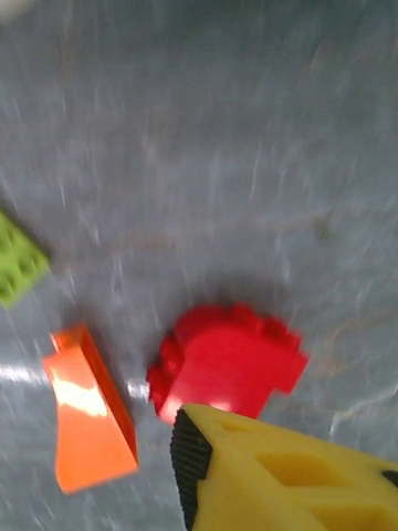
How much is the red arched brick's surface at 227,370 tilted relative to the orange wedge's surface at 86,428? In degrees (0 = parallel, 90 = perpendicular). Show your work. Normal (right, down, forward): x=0.17, y=0.20, z=-0.97
Other normal: x=0.18, y=0.19, z=-0.97
Result: 0 deg
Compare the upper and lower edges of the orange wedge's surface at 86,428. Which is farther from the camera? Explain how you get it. Normal (right, down, forward): x=0.18, y=0.19, z=-0.97
Result: lower
